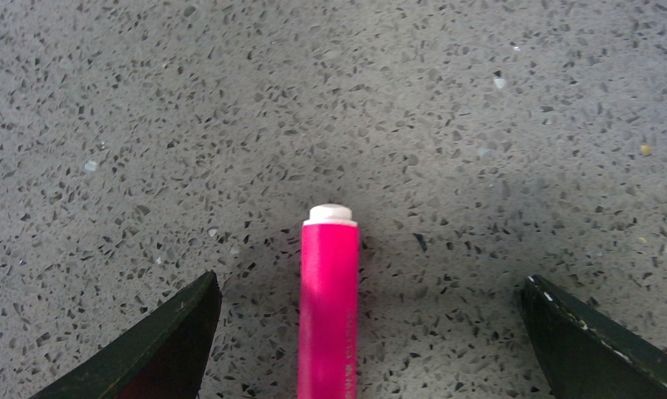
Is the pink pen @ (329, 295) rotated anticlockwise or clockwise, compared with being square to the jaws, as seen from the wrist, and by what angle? Clockwise by 1 degree.
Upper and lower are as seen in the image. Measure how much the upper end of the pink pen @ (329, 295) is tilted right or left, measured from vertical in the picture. Right by 2 degrees.
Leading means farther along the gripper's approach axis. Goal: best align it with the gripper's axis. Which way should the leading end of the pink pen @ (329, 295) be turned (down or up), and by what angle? Turn it down by 49 degrees.
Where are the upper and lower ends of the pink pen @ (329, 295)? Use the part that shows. (332, 204) and (327, 398)
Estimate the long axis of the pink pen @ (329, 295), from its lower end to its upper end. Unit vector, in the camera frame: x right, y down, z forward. x=0.03, y=-0.98, z=0.20
